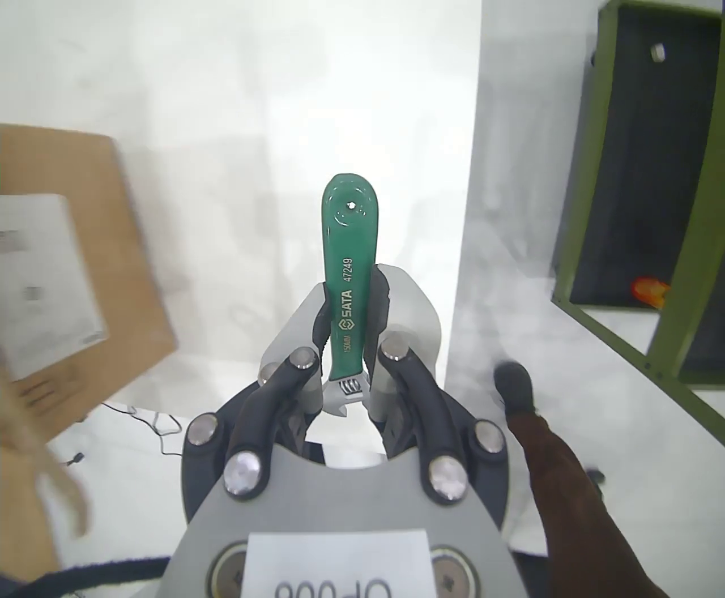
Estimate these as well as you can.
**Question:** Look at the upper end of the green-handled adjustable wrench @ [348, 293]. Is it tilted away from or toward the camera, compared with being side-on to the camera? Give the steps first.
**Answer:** Ends: upper [349, 174]; lower [347, 415]
Axis, lower to upper (right, down, forward): x=0.04, y=-0.81, z=-0.59
Result: Toward the camera

